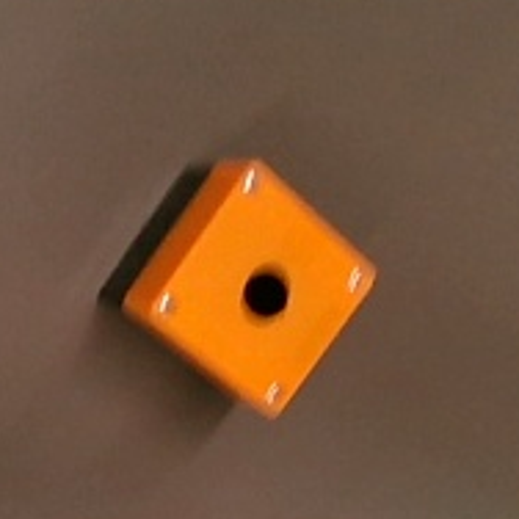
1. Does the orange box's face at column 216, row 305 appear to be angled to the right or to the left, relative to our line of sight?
right
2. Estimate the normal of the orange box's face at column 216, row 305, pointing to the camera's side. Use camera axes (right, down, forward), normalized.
x=0.47, y=0.09, z=-0.88
